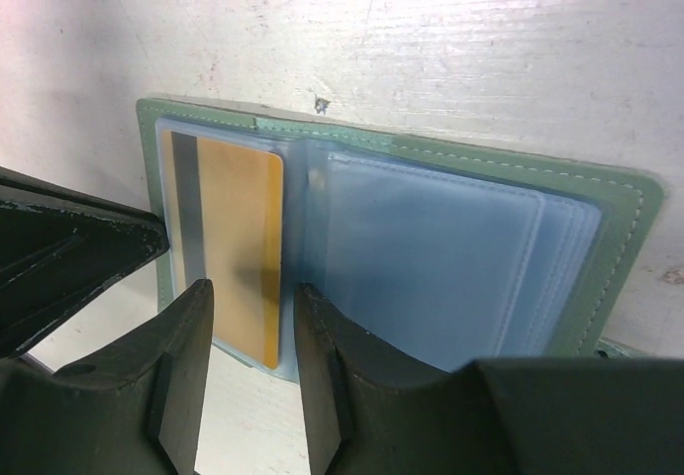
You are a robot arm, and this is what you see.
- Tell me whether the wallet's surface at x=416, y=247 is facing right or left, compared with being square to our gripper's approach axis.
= Left.
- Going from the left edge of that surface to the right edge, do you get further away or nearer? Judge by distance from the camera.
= Nearer.
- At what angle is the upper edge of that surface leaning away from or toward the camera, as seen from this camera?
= 24 degrees toward.
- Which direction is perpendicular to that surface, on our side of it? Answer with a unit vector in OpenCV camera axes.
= (-0.35, 0.38, -0.86)
